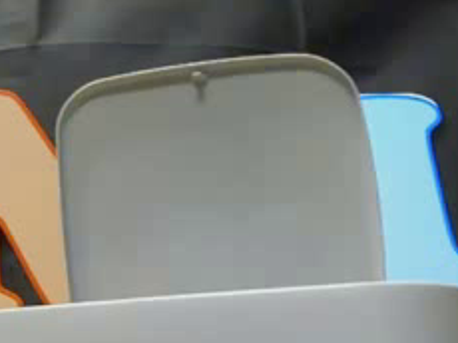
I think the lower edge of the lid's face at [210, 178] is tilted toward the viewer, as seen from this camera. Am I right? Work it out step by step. Normal (right, down, forward): (-0.11, -0.23, -0.97)
Result: yes
